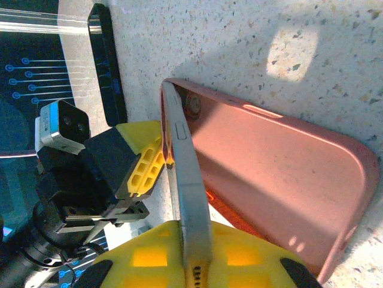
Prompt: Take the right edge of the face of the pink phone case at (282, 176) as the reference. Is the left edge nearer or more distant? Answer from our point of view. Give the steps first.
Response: Normal (right, down, forward): x=-0.82, y=0.23, z=-0.52
Result: more distant

